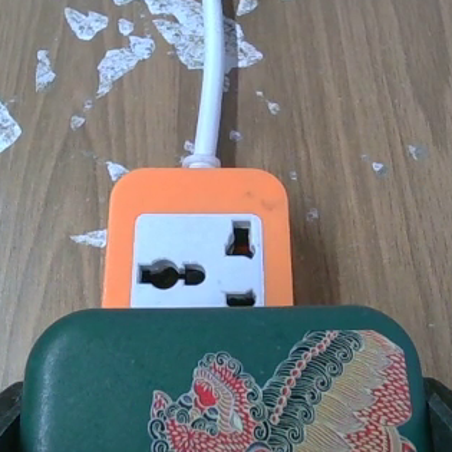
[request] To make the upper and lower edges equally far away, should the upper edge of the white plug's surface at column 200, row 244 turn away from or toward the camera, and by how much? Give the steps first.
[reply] Normal (right, down, forward): [0.02, -0.33, -0.95]
Result: Turn it 17 degrees toward the camera.
